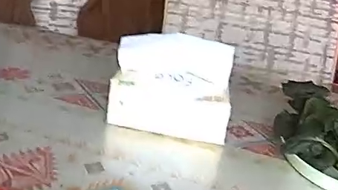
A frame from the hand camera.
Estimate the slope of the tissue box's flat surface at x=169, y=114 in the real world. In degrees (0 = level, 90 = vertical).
88°.
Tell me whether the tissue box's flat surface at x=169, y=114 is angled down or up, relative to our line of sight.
Down.
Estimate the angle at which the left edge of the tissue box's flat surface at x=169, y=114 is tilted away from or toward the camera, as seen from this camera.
Away by 5°.
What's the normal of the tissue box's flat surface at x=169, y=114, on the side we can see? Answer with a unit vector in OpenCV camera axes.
x=-0.08, y=0.35, z=-0.93
